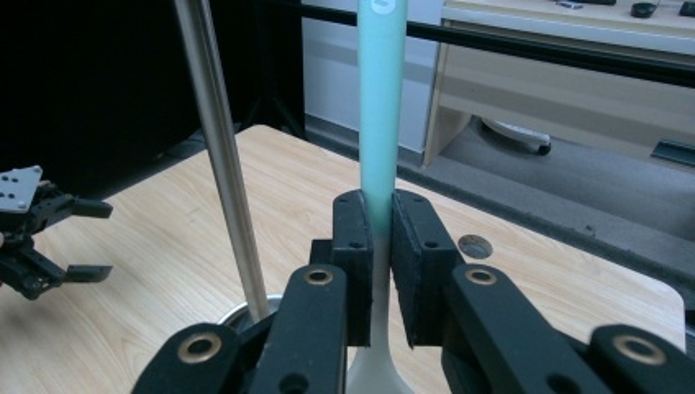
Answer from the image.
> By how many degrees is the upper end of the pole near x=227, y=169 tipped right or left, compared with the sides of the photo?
Left by 13°.
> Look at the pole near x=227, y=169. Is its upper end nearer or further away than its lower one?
Nearer.
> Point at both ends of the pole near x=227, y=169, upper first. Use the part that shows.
x=189, y=0 and x=262, y=320
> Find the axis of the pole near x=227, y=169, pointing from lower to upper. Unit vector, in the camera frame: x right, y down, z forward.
(0.01, -0.79, -0.61)
